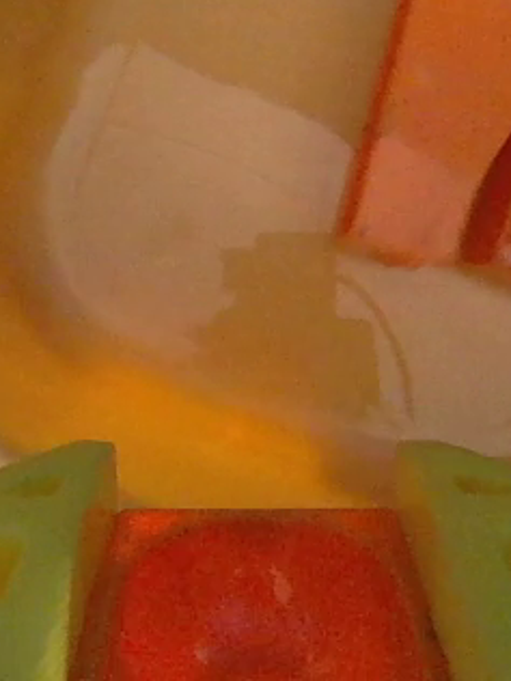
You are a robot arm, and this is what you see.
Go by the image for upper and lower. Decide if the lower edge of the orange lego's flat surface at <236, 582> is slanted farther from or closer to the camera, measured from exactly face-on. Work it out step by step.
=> Normal (right, down, forward): [-0.01, -0.50, -0.87]
Result: closer
